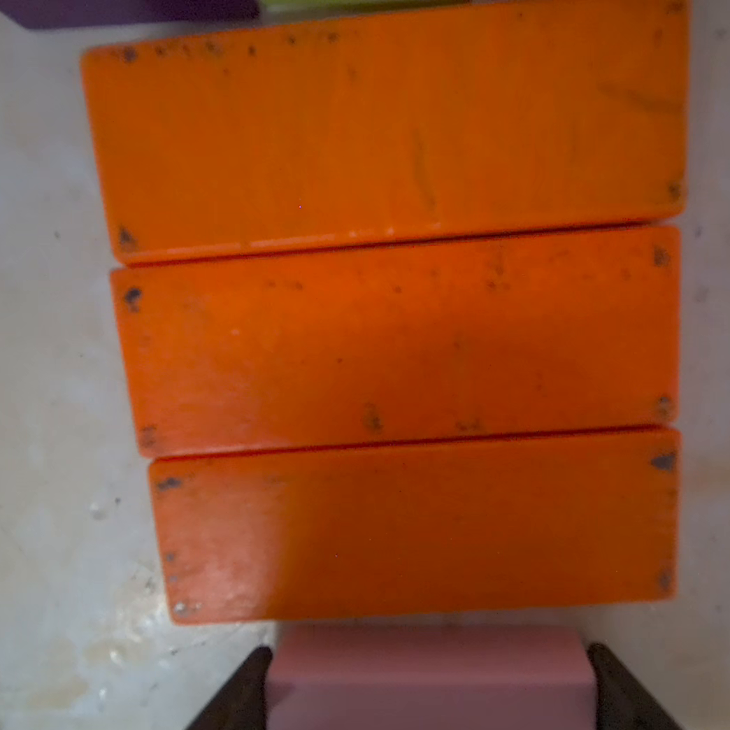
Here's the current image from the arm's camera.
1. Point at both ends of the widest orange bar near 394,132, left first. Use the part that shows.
82,150 and 699,115
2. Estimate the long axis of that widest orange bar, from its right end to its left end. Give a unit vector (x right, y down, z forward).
(-0.99, 0.05, 0.14)
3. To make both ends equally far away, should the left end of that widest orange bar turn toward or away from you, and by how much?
Turn it 4° toward me.
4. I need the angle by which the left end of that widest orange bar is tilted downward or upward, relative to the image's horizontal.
3° down.
